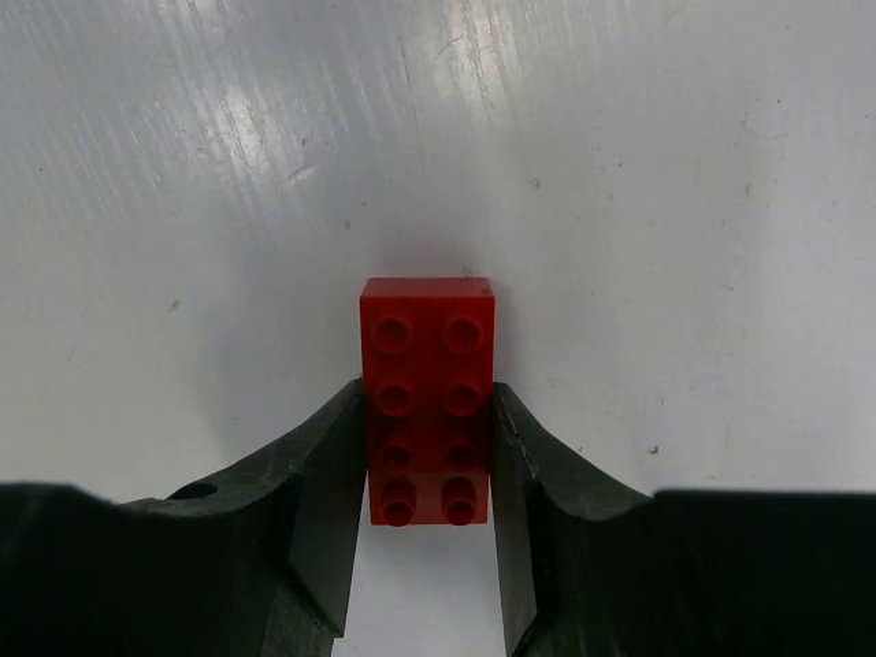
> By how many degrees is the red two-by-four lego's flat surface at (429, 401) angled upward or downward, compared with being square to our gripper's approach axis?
31 degrees upward
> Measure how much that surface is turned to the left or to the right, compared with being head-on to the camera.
1 degree to the left
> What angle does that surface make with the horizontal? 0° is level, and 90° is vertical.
2 degrees
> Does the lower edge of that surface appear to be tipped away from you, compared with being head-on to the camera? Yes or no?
yes
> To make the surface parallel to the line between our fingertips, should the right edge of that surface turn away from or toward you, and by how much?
turn it 2 degrees toward me
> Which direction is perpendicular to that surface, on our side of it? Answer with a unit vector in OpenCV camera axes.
(0.00, 0.34, -0.94)
